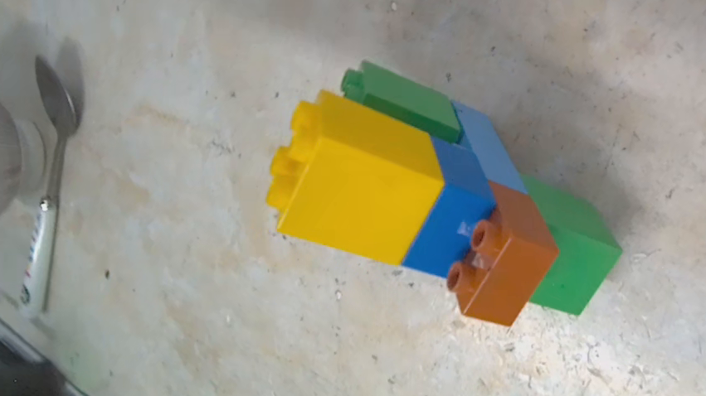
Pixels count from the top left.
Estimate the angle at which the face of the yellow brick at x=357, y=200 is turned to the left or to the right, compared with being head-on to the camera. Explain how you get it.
Normal (right, down, forward): (-0.04, 0.54, -0.84)
Result: To the left by 3°.
